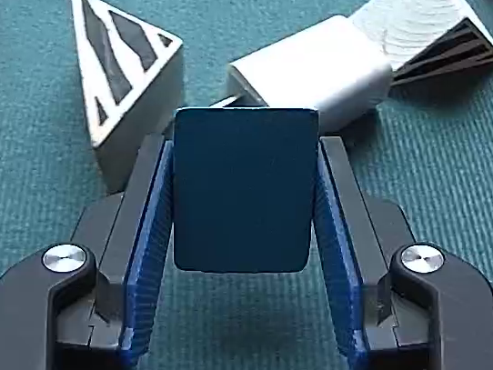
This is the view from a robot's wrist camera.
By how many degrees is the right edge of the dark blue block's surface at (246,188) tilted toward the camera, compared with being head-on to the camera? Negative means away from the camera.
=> -3
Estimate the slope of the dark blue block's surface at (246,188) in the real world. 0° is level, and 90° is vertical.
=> 50°
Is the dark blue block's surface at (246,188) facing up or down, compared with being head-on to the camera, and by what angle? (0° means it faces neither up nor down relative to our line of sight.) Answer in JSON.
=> {"direction": "down", "degrees": 24}
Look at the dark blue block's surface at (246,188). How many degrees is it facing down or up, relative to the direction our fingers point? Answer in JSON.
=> {"direction": "up", "degrees": 11}
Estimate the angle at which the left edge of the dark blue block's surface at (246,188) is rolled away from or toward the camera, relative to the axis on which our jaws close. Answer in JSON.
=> {"direction": "toward", "degrees": 1}
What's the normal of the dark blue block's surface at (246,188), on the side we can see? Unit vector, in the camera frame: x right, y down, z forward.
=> [0.05, 0.39, -0.92]
